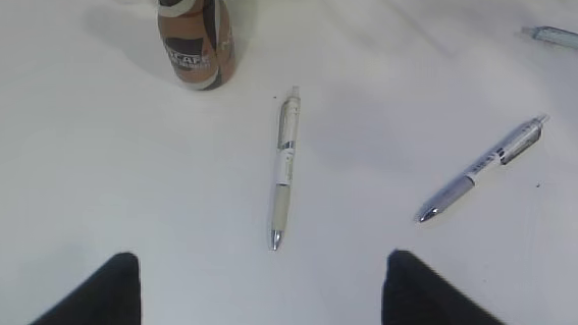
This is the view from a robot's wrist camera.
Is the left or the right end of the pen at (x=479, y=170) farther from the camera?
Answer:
the right end
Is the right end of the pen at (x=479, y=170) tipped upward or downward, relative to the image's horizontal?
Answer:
upward
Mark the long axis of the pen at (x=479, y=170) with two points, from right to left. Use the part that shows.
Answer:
(x=548, y=117) and (x=417, y=219)
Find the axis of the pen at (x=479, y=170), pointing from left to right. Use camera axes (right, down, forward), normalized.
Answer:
x=0.79, y=-0.57, z=0.21
